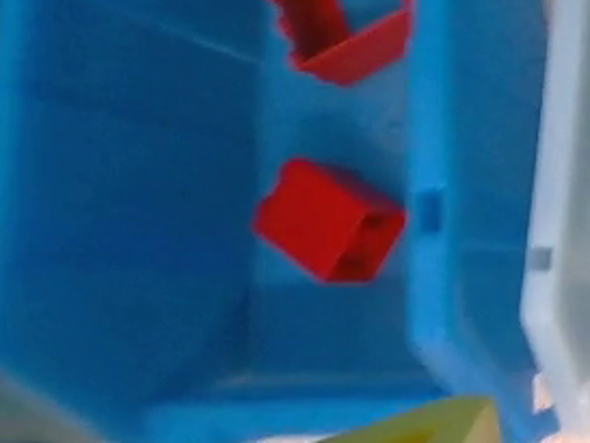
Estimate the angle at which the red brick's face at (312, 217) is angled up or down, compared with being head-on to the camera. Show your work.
Normal (right, down, forward): (-0.57, -0.07, -0.82)
Result: 5 deg up
